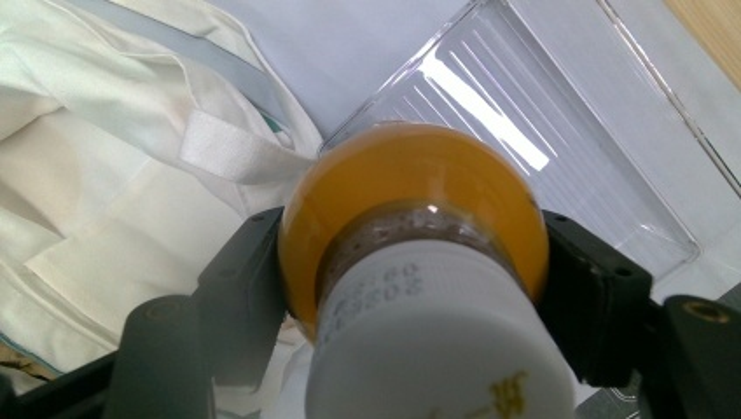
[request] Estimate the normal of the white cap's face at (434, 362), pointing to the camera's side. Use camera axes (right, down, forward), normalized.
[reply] [-0.05, 0.13, -0.99]
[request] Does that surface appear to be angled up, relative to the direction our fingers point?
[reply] yes
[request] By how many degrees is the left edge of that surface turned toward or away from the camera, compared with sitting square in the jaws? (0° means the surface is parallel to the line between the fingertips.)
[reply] 3° away
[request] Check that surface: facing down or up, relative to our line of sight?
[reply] down
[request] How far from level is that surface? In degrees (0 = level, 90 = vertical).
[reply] 7°
